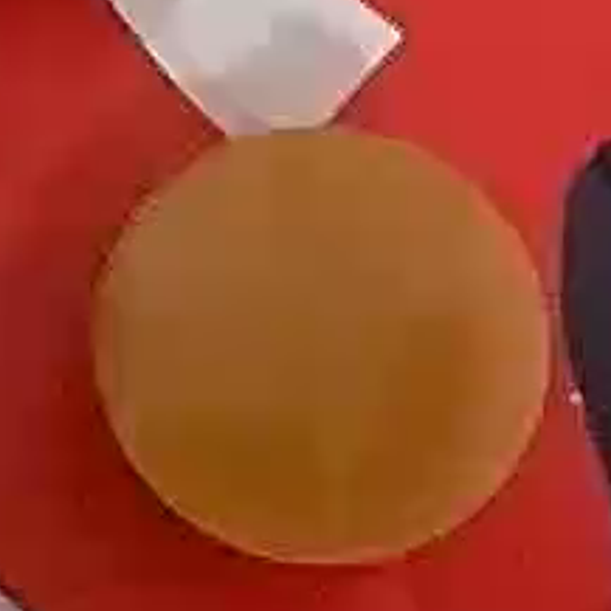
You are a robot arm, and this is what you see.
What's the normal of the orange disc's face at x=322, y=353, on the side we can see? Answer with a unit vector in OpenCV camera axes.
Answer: x=0.10, y=-0.11, z=-0.99
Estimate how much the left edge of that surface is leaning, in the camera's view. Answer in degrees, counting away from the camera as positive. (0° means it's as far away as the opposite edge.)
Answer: -6
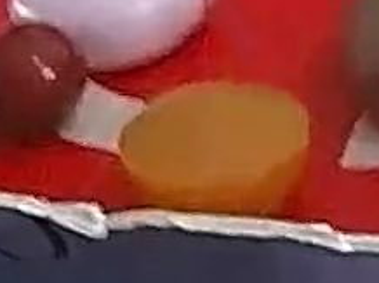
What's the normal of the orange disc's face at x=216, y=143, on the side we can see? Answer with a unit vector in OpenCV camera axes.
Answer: x=-0.17, y=-0.81, z=-0.56
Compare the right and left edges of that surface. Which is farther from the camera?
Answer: left
